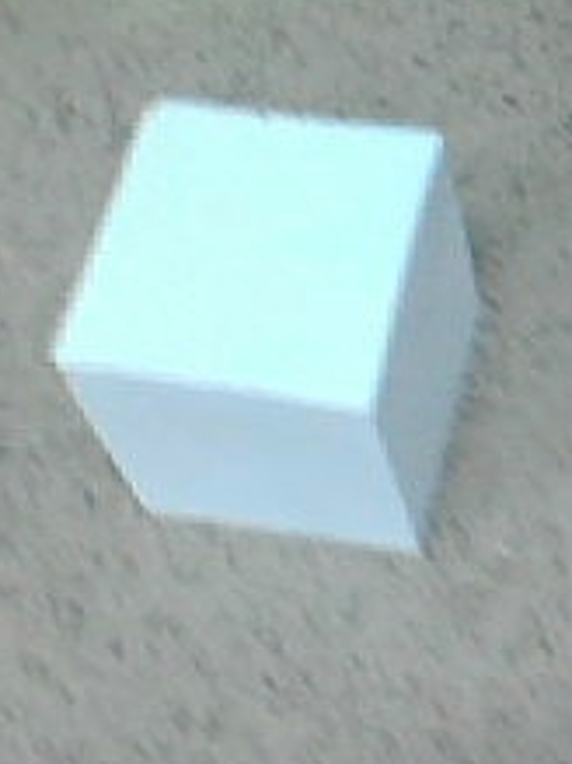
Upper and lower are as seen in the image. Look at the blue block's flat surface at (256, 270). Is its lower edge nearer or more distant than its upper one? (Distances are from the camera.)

nearer

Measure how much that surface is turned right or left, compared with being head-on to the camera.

left by 15°

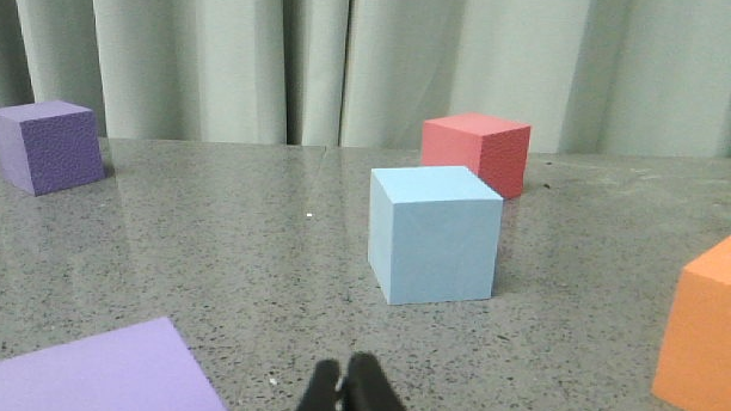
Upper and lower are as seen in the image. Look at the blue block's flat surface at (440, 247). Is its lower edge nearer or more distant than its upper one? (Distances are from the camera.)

more distant

